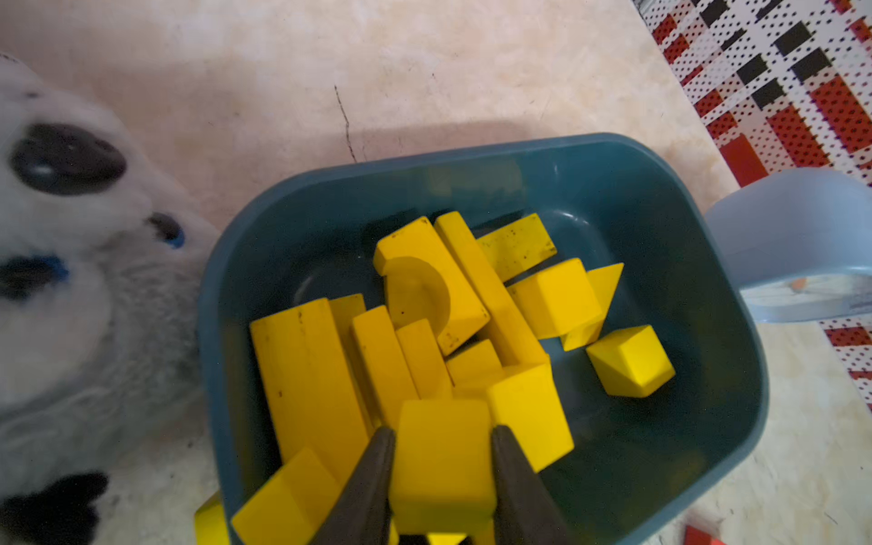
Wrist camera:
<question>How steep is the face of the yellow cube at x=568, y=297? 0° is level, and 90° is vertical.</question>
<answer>2°</answer>
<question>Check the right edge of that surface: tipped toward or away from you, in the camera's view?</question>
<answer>away</answer>
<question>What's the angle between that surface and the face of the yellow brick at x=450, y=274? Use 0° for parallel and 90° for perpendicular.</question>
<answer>2°</answer>
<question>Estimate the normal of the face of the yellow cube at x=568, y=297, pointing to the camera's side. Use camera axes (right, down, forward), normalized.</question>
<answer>[0.30, -0.26, -0.92]</answer>
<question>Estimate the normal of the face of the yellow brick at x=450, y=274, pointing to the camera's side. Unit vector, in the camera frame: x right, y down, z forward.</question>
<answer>[0.26, -0.27, -0.93]</answer>
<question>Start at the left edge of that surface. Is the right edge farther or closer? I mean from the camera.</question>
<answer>farther</answer>
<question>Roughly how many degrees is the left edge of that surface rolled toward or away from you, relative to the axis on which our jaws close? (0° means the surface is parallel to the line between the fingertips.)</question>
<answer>toward by 16°</answer>
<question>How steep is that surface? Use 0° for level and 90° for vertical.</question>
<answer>1°</answer>
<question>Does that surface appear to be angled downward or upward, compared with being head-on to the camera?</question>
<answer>up</answer>
